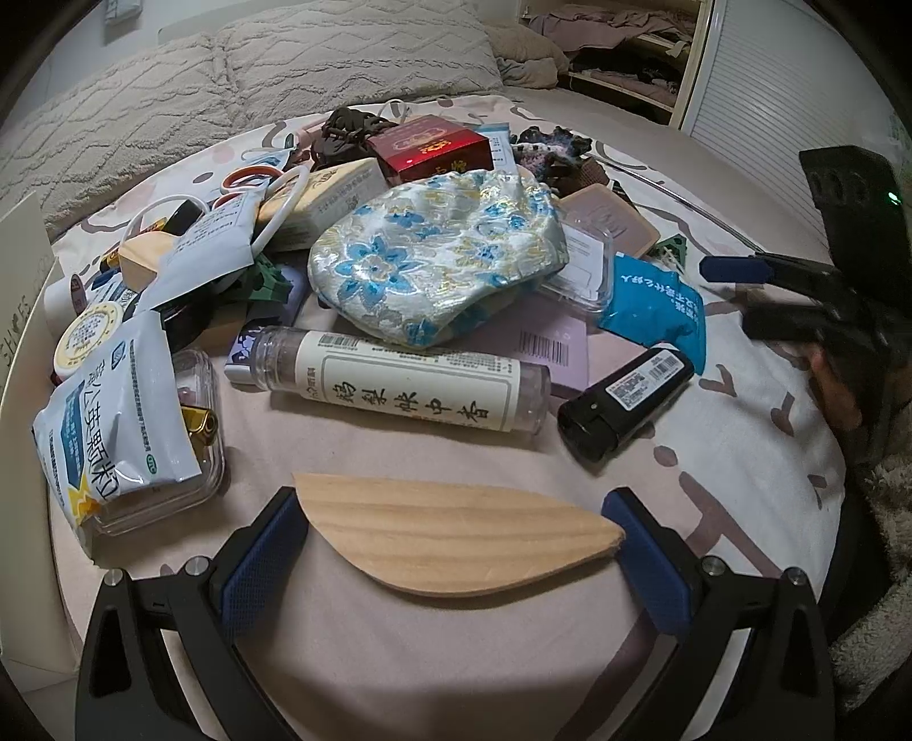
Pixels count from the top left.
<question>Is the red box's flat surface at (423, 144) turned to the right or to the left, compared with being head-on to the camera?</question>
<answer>To the left</answer>
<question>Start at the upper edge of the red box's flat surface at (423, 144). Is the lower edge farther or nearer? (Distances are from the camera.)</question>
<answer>Nearer</answer>
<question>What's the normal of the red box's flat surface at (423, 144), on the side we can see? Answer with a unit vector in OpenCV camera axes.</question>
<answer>[-0.19, -0.50, -0.85]</answer>
